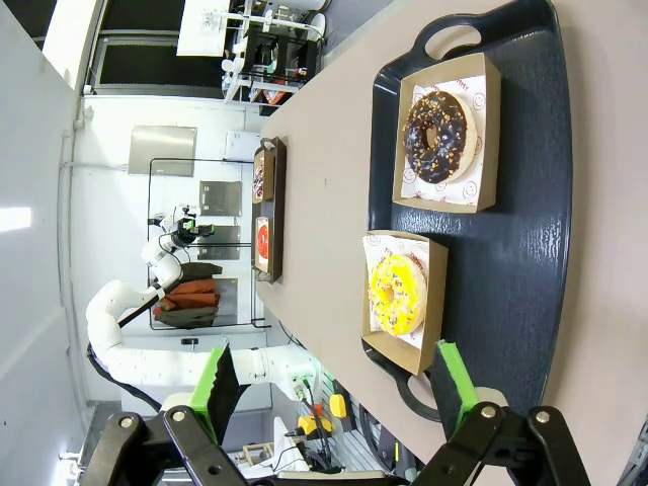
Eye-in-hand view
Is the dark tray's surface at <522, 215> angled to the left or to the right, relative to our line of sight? Left
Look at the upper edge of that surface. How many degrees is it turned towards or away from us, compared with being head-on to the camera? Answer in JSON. {"direction": "away", "degrees": 4}
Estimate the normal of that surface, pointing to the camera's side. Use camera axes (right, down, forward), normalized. x=-0.91, y=0.00, z=-0.41
